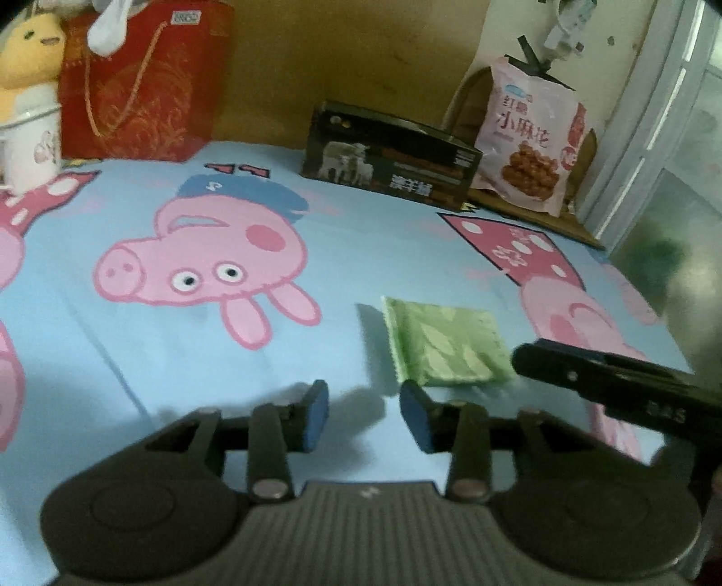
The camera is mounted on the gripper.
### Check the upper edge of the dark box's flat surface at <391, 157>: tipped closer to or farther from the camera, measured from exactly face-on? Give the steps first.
Normal (right, down, forward): (0.08, 0.60, -0.79)
Result: closer

